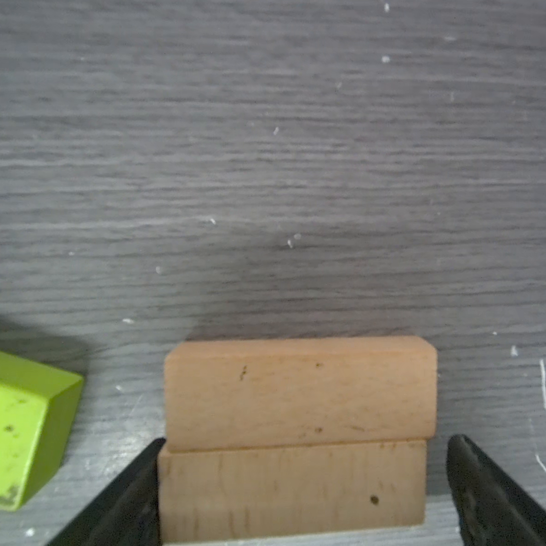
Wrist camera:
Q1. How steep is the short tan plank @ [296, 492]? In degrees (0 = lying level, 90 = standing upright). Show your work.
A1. Ends: left [150, 500]; right [433, 484]
Axis, right to left (right, down, forward): (-1.00, -0.01, 0.06)
Up: (-0.07, 0.07, -1.00)
Result: 1 degree

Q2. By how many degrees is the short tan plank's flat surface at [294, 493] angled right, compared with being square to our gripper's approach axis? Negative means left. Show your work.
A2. Normal (right, down, forward): (-0.06, 0.03, -1.00)
Fingers: (0.13, -0.45, 0.88)
Result: 5

